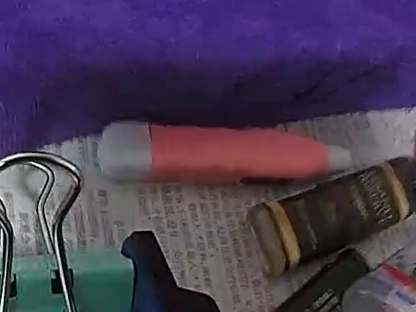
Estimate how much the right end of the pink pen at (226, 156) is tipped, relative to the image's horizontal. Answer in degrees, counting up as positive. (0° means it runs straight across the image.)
-2
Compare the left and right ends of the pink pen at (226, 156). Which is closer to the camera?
The left end
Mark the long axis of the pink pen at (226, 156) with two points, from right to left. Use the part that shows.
(353, 159) and (98, 152)
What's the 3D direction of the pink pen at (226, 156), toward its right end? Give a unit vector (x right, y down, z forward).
[0.92, 0.03, 0.39]
